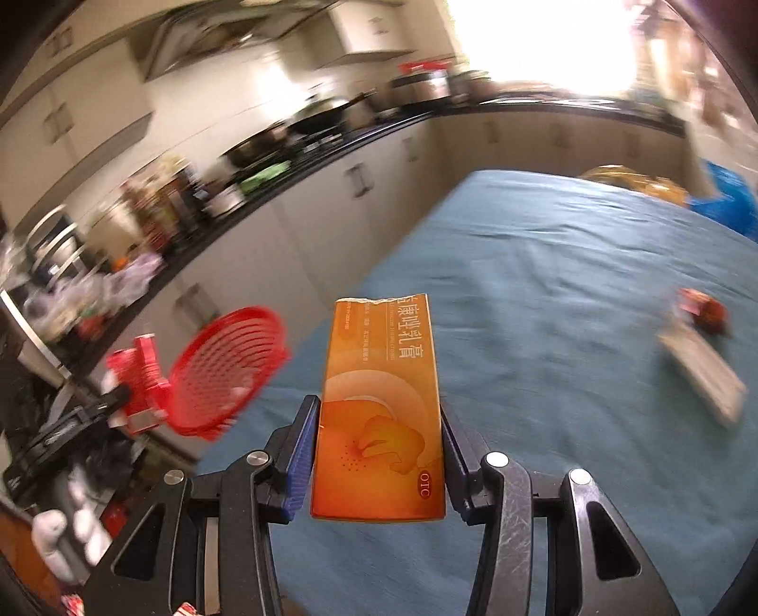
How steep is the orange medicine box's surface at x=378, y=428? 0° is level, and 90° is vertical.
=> 12 degrees
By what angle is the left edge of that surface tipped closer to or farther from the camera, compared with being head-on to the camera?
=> farther by 8 degrees
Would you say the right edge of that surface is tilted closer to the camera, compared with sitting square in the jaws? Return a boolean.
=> true
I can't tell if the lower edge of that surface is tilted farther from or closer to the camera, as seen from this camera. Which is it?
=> closer
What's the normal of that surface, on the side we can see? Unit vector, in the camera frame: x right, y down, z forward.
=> [-0.13, -0.64, -0.75]
